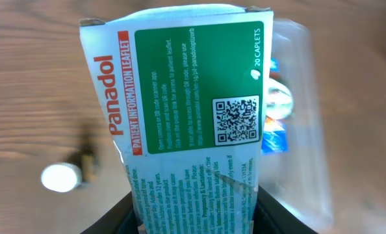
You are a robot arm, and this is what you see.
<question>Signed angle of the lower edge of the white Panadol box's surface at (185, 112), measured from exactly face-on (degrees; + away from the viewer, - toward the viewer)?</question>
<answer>14</answer>
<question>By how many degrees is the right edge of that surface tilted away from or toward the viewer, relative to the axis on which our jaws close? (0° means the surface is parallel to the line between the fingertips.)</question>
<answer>2 degrees away from the viewer</answer>
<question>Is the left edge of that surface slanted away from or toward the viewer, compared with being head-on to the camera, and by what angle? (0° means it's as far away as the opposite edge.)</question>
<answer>0 degrees</answer>
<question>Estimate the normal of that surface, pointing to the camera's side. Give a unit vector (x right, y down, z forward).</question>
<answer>[0.03, 0.26, -0.97]</answer>
